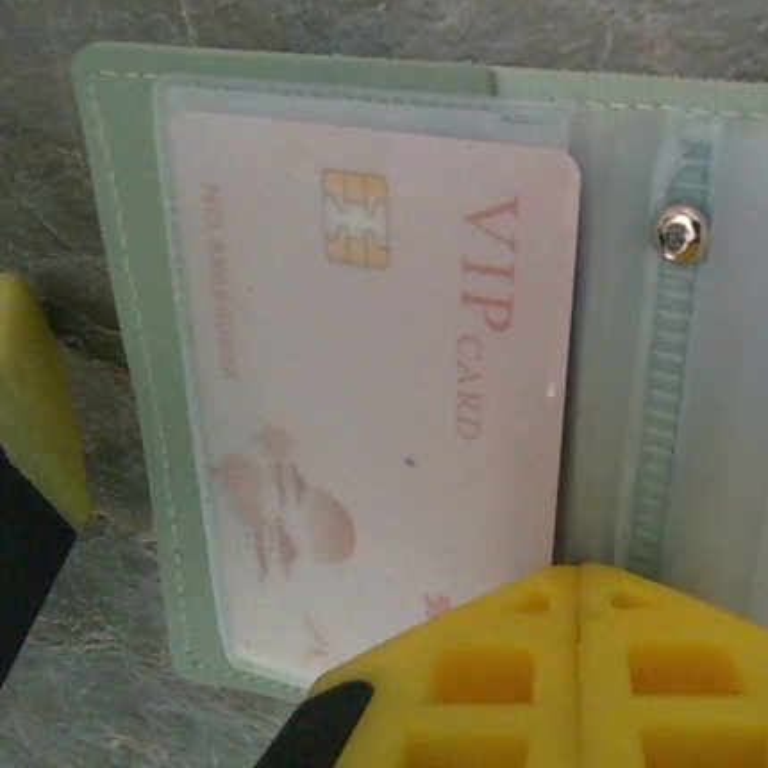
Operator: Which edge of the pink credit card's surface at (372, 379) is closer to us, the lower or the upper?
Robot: the upper edge
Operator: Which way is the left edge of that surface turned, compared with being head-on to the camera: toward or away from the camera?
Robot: away from the camera
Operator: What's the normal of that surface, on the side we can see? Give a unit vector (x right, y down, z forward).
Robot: [-0.56, 0.35, -0.75]
